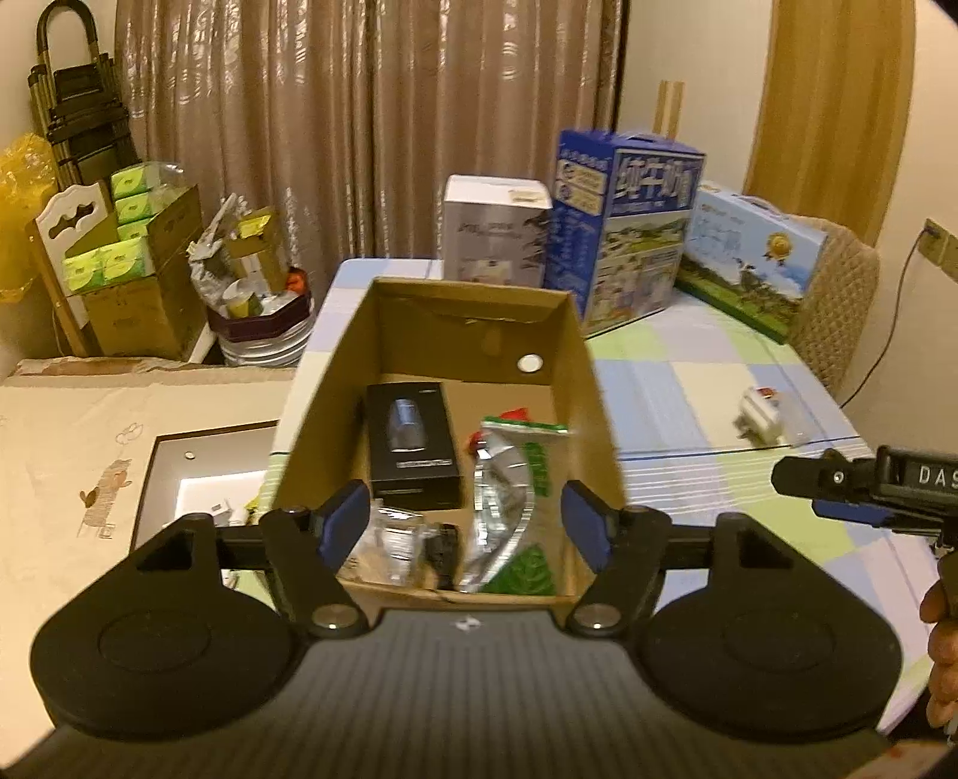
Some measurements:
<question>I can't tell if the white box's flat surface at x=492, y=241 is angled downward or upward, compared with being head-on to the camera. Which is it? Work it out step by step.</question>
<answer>Normal (right, down, forward): [0.00, 0.65, -0.76]
Result: down</answer>
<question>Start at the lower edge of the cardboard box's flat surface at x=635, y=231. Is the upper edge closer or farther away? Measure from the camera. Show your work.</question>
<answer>Normal (right, down, forward): [0.55, 0.57, -0.61]
Result: closer</answer>
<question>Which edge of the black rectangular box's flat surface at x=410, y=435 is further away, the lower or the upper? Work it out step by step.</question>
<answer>Normal (right, down, forward): [0.09, -0.75, -0.65]
Result: upper</answer>
